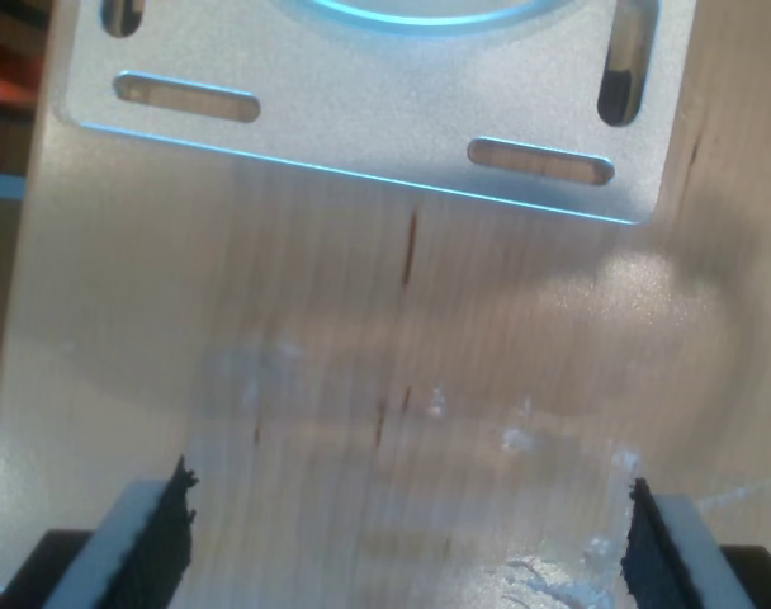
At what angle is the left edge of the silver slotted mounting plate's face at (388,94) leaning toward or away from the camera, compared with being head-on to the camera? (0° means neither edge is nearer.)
1 deg away from the camera
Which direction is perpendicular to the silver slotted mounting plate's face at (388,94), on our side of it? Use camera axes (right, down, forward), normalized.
x=-0.03, y=0.11, z=-0.99
